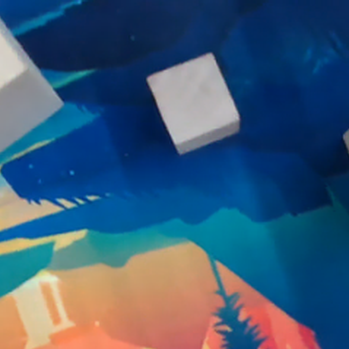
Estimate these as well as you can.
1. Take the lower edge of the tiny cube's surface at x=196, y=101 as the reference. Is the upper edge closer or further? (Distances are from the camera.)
further
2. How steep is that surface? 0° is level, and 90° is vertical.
1°
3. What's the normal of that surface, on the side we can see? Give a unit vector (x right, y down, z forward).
x=-0.07, y=-0.11, z=-0.99
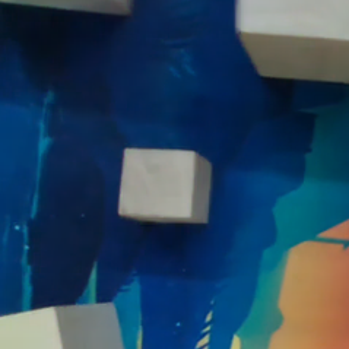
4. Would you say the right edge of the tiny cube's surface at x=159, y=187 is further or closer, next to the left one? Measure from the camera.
closer
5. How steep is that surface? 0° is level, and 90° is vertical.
2°
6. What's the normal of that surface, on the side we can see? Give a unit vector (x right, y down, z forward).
x=-0.30, y=-0.17, z=-0.94
